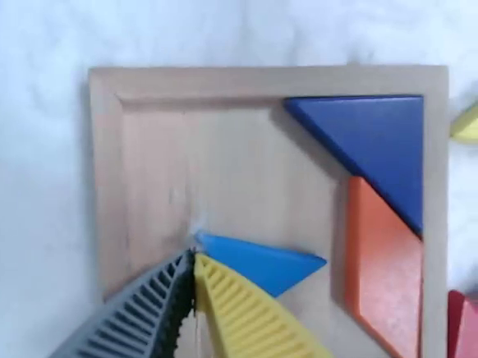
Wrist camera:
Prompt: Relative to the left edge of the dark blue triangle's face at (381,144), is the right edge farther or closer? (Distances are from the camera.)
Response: farther

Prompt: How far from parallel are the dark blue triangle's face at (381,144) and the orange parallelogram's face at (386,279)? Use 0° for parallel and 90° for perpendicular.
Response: 2 degrees

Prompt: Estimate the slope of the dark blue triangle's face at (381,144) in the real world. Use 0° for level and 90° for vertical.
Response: 2 degrees

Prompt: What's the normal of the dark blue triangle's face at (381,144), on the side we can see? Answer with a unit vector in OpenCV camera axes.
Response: (0.15, 0.08, -0.99)

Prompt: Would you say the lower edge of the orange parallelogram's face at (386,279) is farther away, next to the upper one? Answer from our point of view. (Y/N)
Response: Y

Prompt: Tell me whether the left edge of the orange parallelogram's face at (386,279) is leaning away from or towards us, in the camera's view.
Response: towards

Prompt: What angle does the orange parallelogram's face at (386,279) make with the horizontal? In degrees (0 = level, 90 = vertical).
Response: 1 degree

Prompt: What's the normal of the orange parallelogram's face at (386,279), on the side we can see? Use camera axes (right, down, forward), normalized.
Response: (0.18, 0.11, -0.98)

